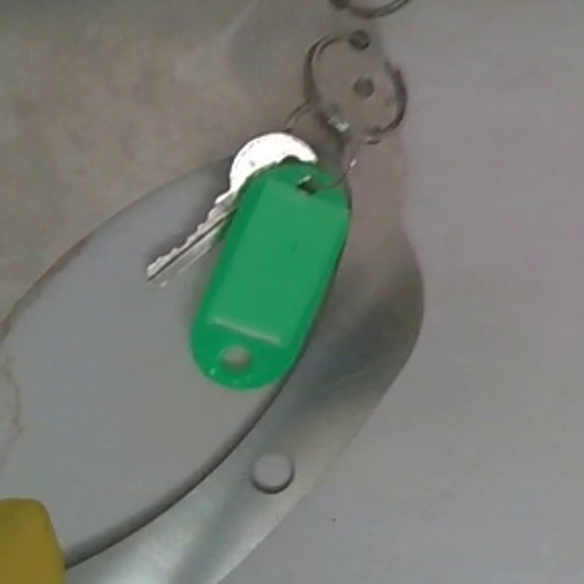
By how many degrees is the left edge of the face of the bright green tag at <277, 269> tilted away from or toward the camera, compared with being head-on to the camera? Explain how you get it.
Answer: Normal (right, down, forward): (0.06, 0.23, -0.97)
Result: 3° toward
